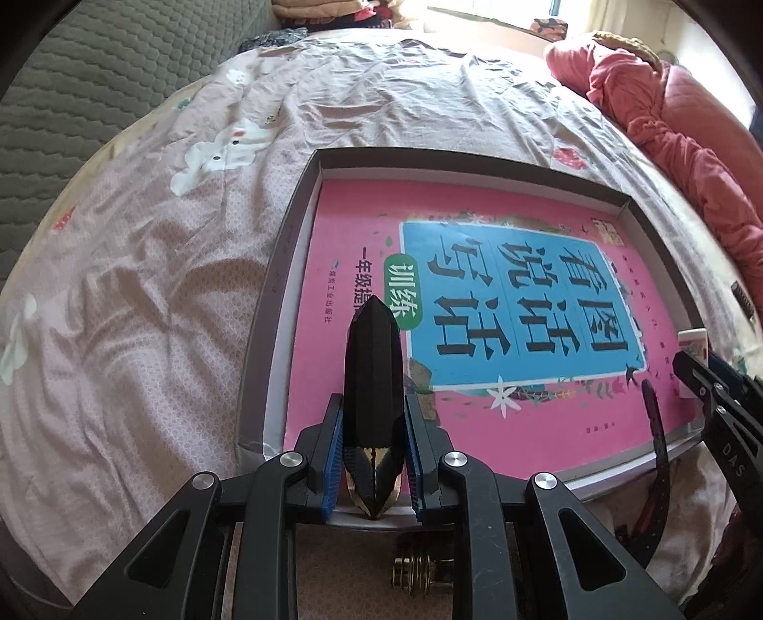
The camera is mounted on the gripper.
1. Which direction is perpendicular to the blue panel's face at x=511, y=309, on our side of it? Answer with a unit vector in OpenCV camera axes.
x=0.02, y=-0.53, z=-0.85
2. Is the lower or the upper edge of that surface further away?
upper
